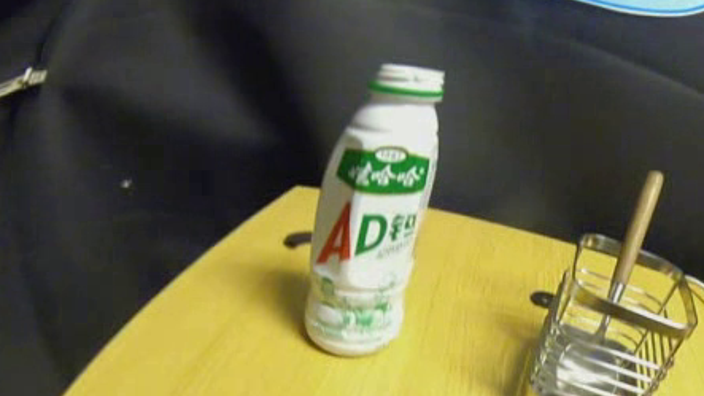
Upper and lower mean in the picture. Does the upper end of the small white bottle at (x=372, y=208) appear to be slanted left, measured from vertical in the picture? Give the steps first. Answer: Ends: upper (x=408, y=65); lower (x=354, y=356)
Result: No
